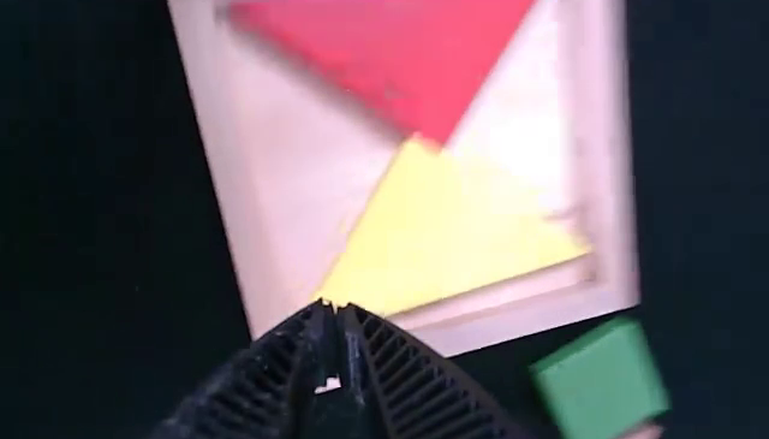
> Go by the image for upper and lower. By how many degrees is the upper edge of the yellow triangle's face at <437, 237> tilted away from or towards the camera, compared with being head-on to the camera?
Towards the camera by 8°
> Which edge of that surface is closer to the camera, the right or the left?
The left edge
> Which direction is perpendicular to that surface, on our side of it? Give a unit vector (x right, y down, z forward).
[0.18, 0.09, -0.98]
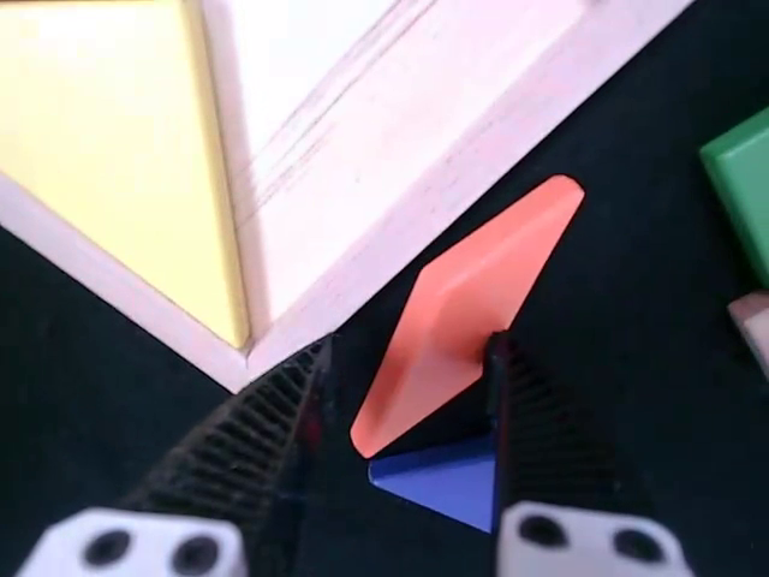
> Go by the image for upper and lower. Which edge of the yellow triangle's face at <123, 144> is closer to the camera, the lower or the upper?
The upper edge
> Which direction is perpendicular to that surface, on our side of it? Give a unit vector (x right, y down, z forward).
[0.00, 0.43, -0.90]
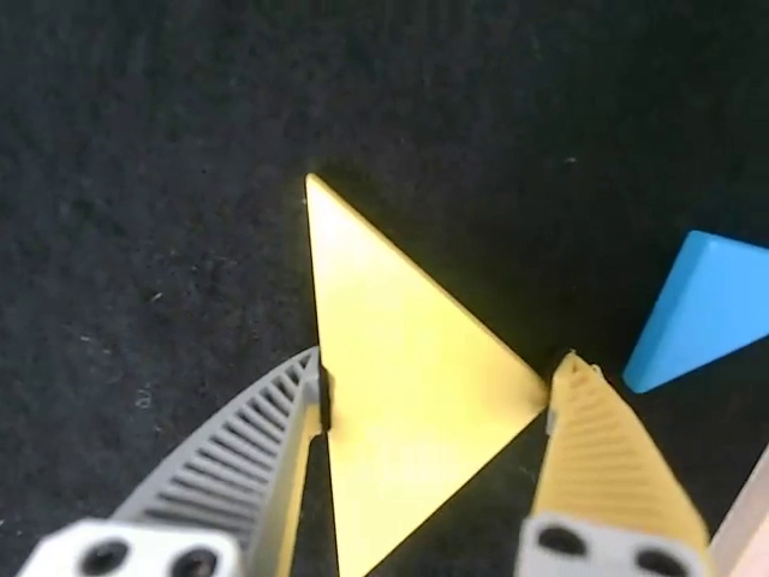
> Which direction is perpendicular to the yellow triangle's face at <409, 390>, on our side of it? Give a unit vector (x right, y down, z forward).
[-0.05, 0.34, -0.94]
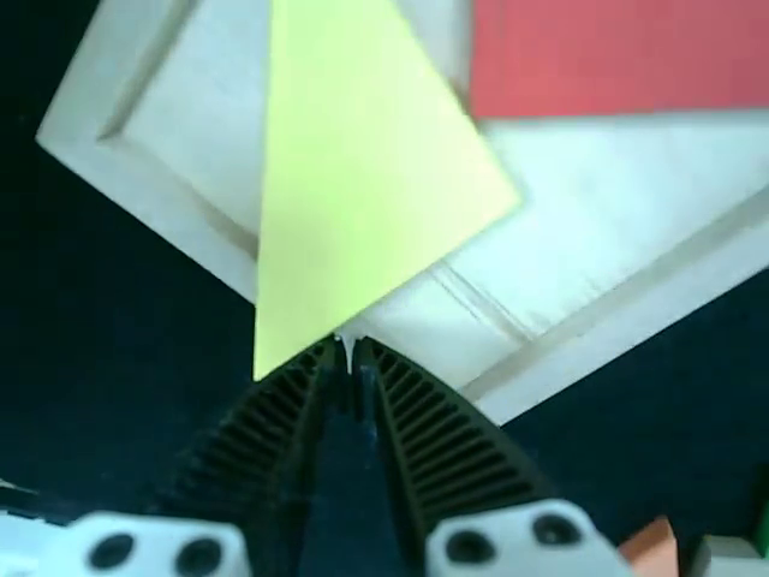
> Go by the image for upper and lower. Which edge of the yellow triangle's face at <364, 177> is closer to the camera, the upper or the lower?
The upper edge
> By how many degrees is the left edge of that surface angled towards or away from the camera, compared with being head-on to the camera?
Away from the camera by 8°
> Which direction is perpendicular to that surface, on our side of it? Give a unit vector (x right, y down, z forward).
[-0.09, 0.53, -0.84]
